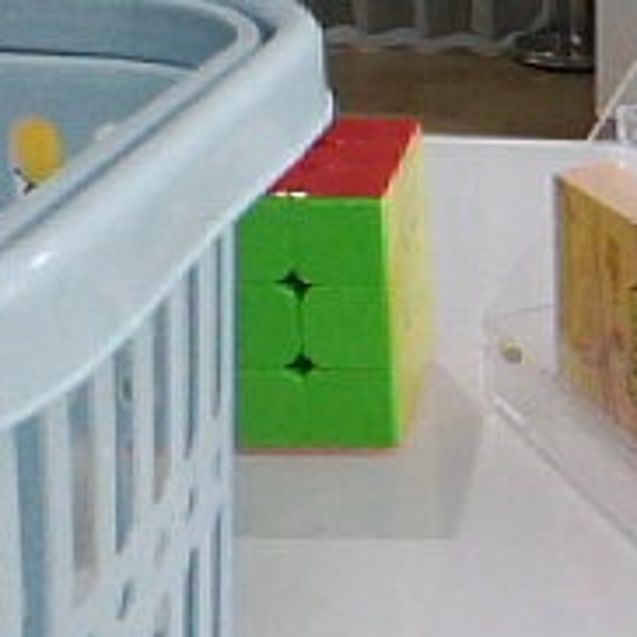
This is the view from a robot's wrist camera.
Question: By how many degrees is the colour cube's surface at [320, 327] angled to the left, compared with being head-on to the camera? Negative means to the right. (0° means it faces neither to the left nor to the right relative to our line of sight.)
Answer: 7

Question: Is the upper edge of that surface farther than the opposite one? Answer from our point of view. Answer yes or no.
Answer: no

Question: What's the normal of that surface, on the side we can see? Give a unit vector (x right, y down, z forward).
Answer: (-0.11, 0.43, -0.89)

